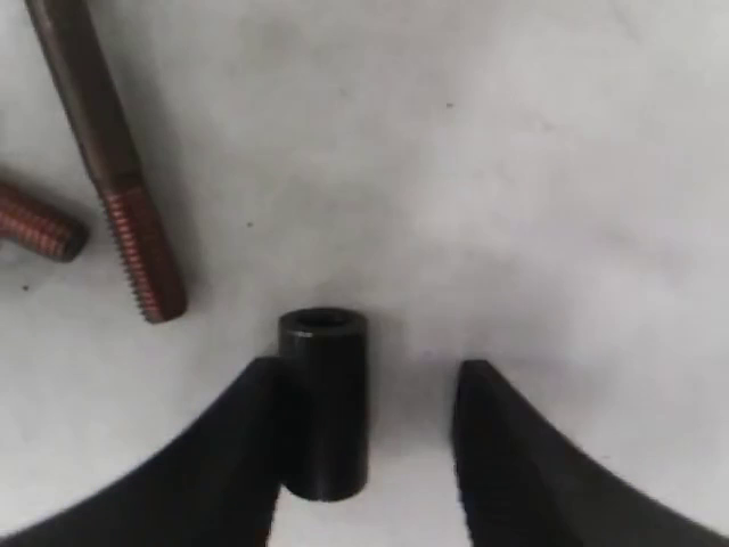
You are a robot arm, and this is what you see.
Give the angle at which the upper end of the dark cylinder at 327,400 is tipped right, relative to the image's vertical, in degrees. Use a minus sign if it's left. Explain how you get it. Ends: upper 325,307; lower 328,501
Result: -1
